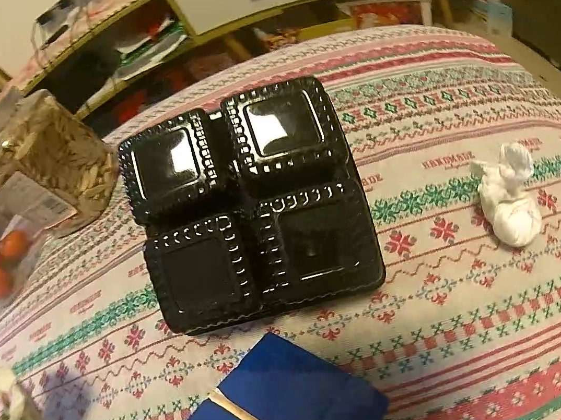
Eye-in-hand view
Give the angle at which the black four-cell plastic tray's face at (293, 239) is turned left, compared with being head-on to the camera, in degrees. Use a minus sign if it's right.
0
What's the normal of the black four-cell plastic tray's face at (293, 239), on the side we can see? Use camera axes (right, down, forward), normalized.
[-0.04, -0.15, -0.99]
